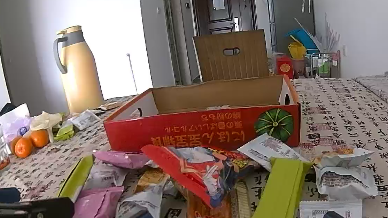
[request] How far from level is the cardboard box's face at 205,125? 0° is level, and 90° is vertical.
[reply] 88 degrees
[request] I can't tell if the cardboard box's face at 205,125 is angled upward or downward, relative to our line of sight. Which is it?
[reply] down
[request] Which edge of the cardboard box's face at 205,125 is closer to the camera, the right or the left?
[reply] right
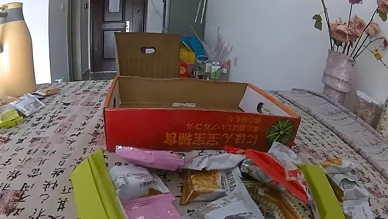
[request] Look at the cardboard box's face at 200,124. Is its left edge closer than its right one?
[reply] yes
